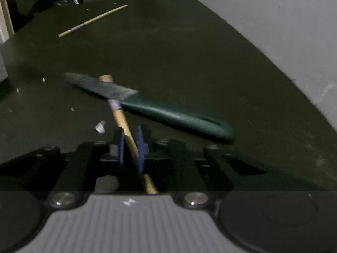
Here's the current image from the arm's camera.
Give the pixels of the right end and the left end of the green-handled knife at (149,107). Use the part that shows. (233,137) and (65,74)
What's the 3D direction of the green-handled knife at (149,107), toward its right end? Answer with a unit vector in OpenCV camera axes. [0.86, 0.34, -0.39]
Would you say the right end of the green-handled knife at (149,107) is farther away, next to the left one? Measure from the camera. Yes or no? no
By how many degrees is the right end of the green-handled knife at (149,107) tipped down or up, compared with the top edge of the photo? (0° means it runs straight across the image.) down by 20°
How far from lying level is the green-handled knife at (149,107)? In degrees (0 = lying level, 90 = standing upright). 1°
